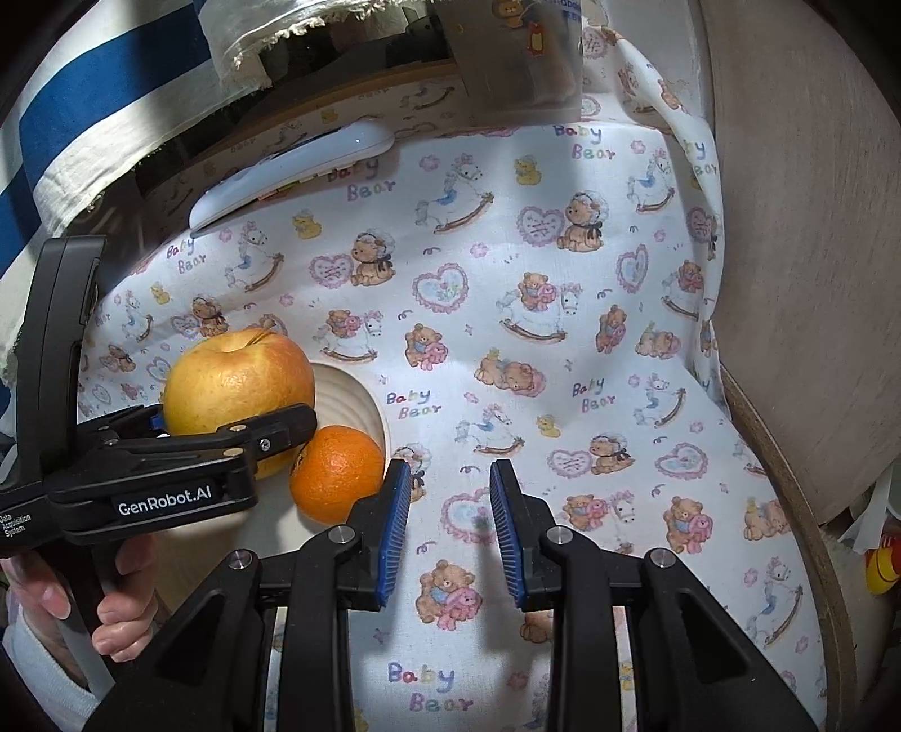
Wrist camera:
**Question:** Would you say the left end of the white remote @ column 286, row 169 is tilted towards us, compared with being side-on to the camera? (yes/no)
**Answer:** no

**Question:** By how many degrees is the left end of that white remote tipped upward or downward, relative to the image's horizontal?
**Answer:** 23° down

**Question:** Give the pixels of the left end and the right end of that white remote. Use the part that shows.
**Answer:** column 186, row 221 and column 393, row 132

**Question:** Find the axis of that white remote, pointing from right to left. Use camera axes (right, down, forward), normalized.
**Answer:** [-0.98, 0.12, 0.16]

